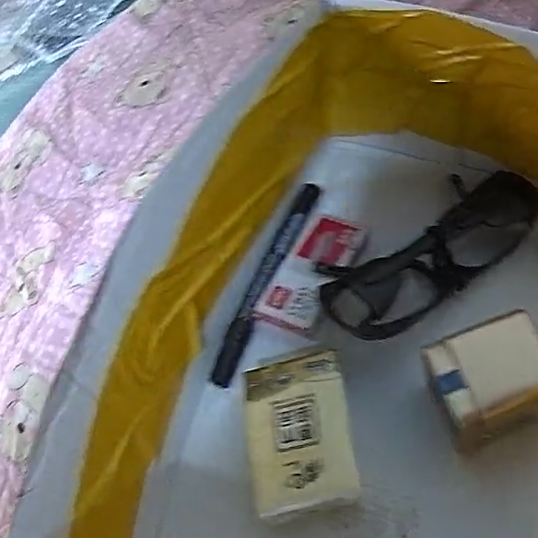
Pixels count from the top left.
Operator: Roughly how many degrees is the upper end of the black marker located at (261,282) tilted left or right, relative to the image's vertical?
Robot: 26 deg right
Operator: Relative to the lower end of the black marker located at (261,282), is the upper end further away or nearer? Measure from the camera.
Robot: Further away
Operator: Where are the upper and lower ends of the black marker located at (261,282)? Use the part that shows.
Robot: (315,184) and (216,385)
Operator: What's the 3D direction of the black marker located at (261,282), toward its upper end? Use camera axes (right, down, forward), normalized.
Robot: (0.42, -0.82, 0.39)
